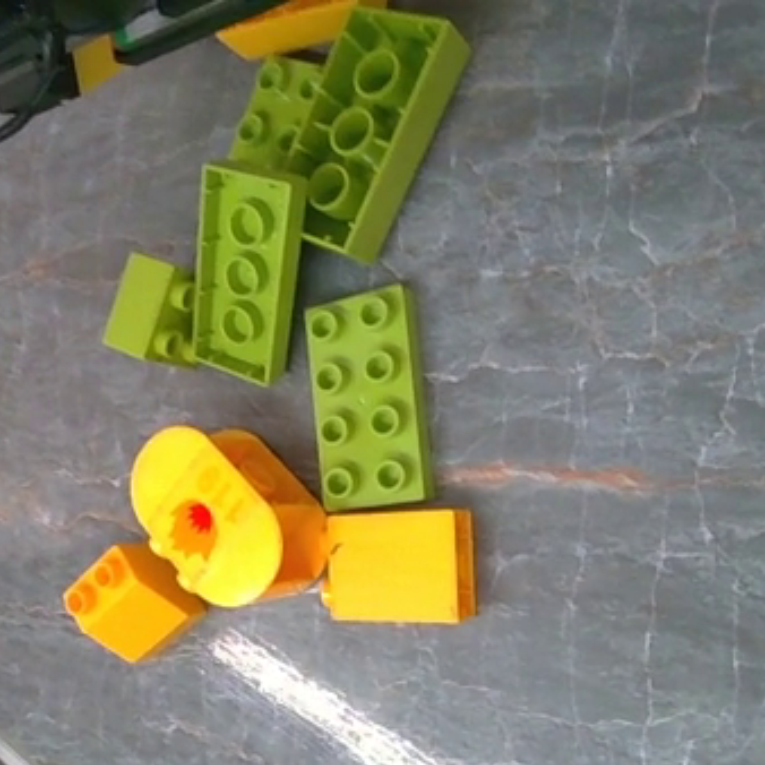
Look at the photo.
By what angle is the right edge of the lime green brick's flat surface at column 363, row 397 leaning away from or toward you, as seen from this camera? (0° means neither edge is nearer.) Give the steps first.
Normal (right, down, forward): x=-0.37, y=-0.13, z=-0.92
Result: 23° toward
